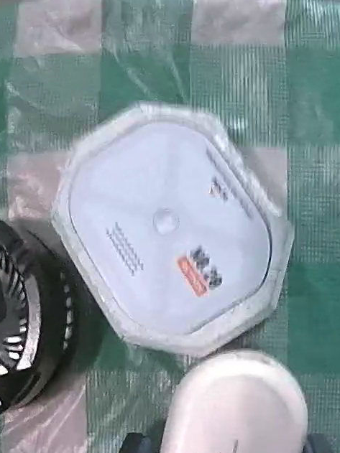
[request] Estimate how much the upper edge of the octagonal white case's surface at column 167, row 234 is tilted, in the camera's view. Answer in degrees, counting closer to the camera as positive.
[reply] -10
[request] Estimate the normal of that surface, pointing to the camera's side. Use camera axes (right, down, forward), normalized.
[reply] [-0.12, -0.19, -0.97]
